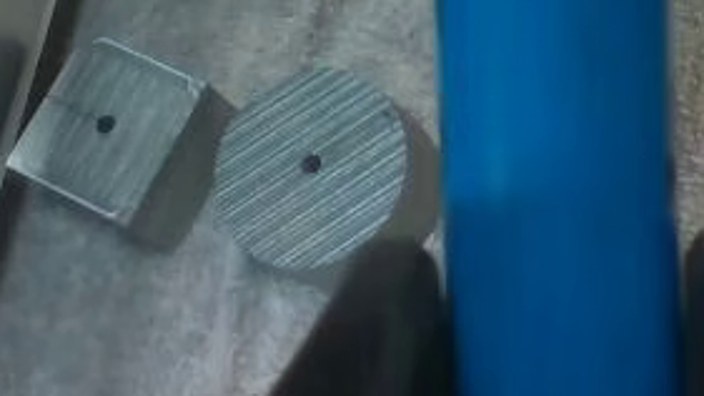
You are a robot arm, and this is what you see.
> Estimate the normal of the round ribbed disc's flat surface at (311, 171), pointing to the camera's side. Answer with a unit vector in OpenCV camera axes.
[-0.36, -0.23, -0.90]
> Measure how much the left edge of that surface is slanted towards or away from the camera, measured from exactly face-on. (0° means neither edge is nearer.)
23 degrees away
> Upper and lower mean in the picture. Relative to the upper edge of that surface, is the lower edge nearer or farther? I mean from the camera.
nearer
